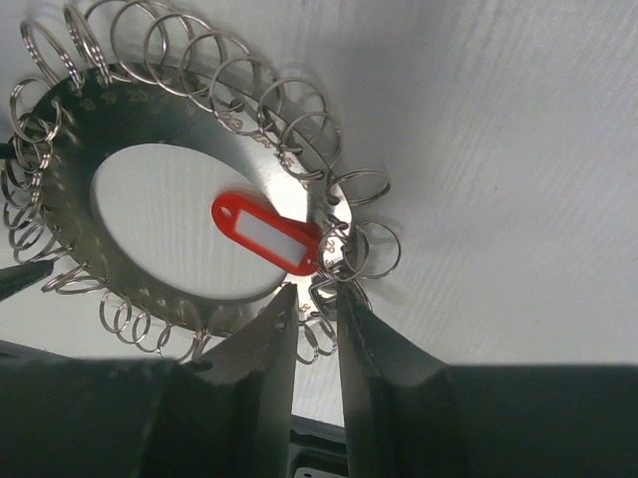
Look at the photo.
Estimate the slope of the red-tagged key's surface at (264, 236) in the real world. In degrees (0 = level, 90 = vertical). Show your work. Normal (right, down, forward): (-0.18, 0.52, -0.83)
Up: (-0.16, 0.61, -0.78)
Result: 6°
